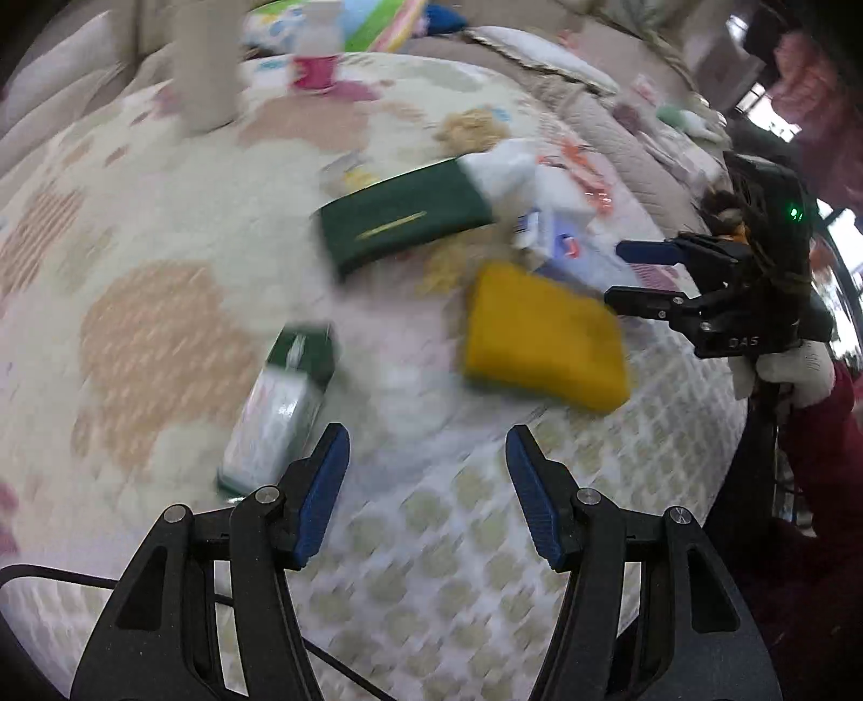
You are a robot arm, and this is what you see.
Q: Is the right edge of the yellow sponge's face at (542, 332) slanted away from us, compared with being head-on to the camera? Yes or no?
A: yes
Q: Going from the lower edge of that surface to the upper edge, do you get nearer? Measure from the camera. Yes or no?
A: no
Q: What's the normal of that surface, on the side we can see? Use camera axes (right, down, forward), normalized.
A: [0.29, -0.42, -0.86]
